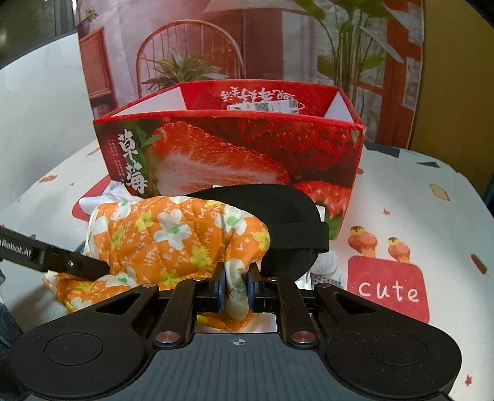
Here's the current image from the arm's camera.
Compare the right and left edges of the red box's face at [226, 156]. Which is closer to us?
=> right
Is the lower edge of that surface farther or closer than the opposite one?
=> farther
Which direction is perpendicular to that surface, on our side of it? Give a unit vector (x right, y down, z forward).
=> [-0.29, 0.57, -0.77]
